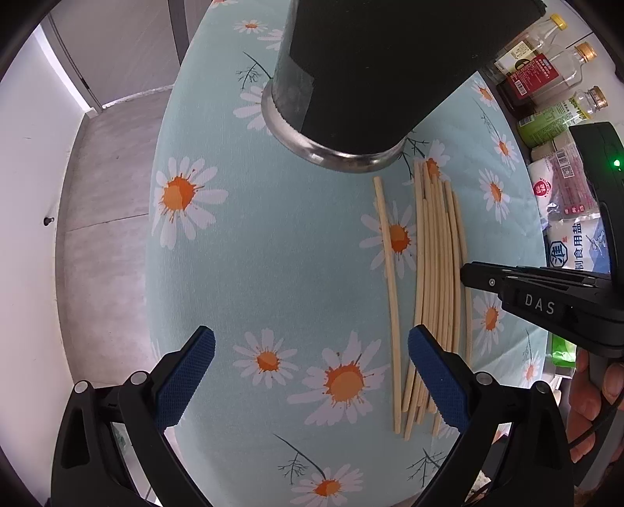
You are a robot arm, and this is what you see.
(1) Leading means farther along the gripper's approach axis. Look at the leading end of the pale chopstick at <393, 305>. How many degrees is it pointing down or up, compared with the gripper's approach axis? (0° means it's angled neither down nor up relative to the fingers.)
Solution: 70° up
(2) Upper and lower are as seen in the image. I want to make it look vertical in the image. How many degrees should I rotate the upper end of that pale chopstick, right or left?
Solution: turn it 4° right
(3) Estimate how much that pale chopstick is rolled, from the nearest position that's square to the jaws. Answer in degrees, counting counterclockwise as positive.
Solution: 6
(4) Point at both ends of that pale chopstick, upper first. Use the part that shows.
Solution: <376, 176> and <395, 433>
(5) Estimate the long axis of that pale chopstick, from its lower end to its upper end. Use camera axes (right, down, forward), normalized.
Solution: x=-0.10, y=-0.99, z=0.11
